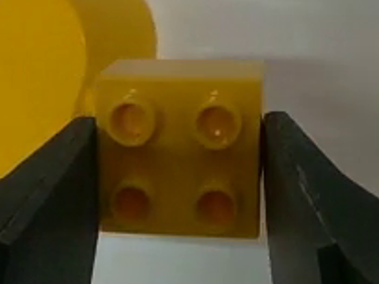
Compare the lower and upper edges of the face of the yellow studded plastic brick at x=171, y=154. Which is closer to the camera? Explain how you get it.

Normal (right, down, forward): (-0.12, 0.22, -0.97)
Result: upper

